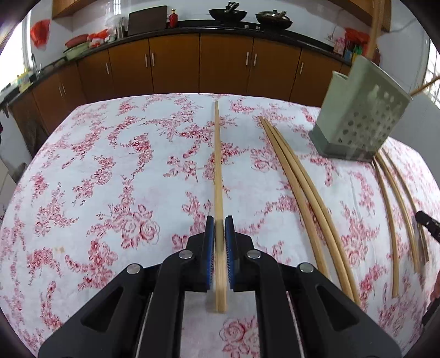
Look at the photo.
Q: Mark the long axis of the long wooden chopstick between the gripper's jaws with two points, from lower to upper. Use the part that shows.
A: x=221, y=312 and x=216, y=100
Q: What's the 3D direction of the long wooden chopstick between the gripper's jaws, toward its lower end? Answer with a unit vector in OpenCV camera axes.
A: [0.02, 0.78, -0.63]
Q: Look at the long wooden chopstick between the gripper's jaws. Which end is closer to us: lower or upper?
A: lower
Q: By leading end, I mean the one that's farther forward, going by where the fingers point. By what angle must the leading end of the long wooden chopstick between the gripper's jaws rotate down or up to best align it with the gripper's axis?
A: turn it 36° down
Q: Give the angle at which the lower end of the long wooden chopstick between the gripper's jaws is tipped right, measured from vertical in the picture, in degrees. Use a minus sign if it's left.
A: 1
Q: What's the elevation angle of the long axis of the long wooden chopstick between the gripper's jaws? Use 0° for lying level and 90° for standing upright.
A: 1°
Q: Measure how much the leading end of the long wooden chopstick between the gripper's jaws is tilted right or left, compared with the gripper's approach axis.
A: 1° left
